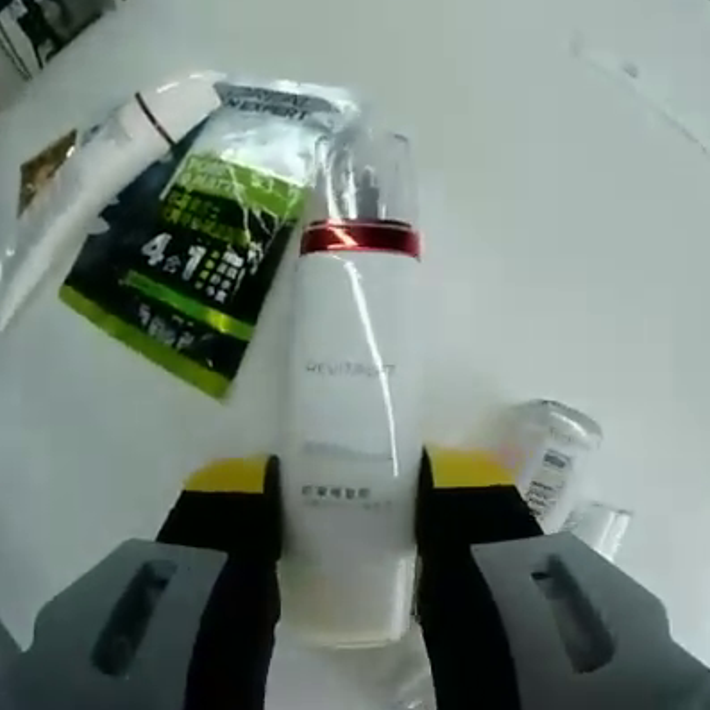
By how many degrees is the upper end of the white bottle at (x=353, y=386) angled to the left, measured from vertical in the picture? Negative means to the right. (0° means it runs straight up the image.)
-1
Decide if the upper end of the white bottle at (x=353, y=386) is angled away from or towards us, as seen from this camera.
Away.
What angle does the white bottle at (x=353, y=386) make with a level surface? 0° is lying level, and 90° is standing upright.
3°.
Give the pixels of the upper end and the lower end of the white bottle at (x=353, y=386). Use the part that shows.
(x=355, y=120) and (x=349, y=646)
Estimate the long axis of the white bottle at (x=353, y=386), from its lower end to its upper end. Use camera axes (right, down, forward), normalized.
x=0.01, y=-0.98, z=0.21
